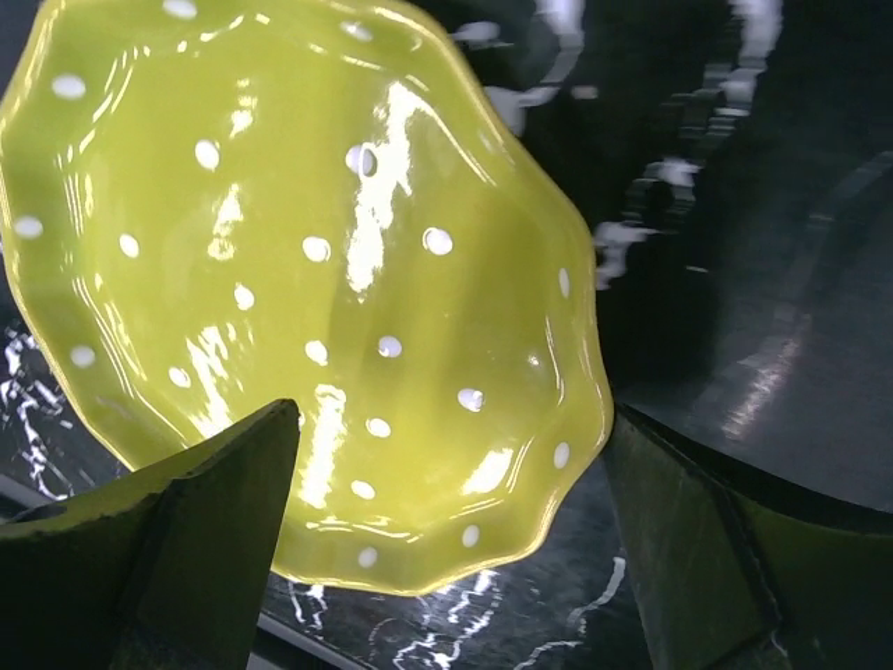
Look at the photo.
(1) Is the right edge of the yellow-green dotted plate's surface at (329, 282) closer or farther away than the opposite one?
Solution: closer
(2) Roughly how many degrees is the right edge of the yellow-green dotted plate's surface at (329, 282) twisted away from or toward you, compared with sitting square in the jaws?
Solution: toward by 17 deg
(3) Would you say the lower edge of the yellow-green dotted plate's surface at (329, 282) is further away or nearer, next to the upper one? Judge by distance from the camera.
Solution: further away
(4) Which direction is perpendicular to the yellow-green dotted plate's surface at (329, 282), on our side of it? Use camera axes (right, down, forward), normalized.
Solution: (-0.30, 0.41, -0.86)
